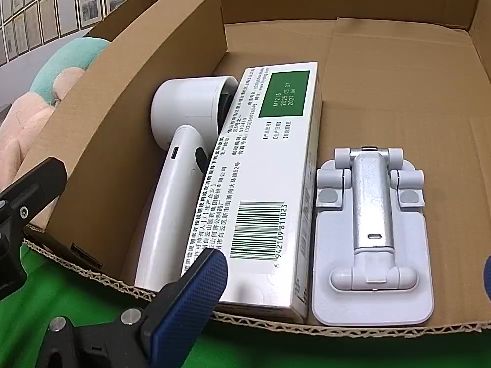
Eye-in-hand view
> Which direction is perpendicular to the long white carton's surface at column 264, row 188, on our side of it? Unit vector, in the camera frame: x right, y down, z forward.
[-0.27, -0.54, -0.79]
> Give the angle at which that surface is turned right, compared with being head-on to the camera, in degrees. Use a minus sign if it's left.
-15
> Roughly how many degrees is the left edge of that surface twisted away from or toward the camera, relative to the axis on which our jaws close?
0°
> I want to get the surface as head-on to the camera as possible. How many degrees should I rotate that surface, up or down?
Turn it down by 33°
